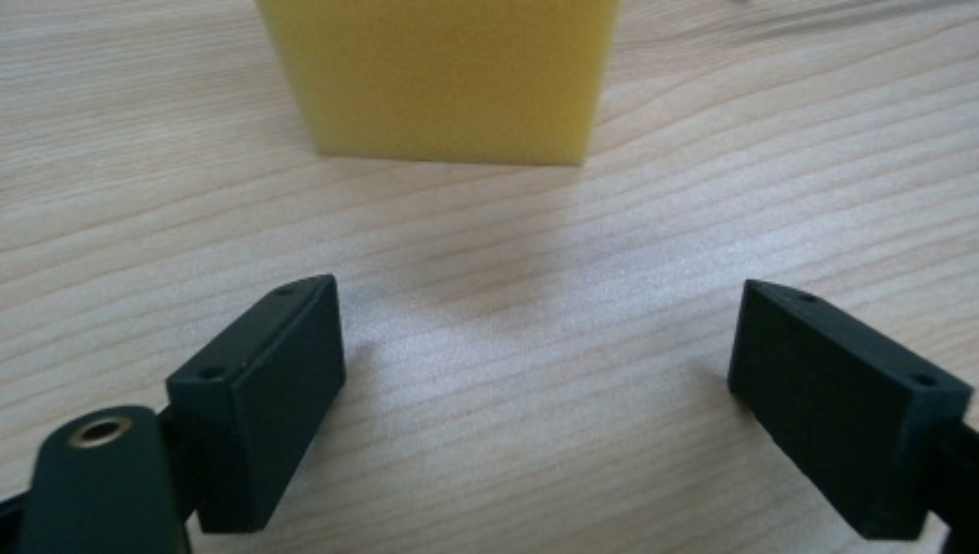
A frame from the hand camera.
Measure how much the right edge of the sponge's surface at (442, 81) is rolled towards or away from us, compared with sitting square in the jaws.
towards us by 3 deg
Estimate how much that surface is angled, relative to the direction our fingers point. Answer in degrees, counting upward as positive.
-43
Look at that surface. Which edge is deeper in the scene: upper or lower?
the lower edge
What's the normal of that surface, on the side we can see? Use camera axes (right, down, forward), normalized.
[-0.05, 0.87, -0.49]
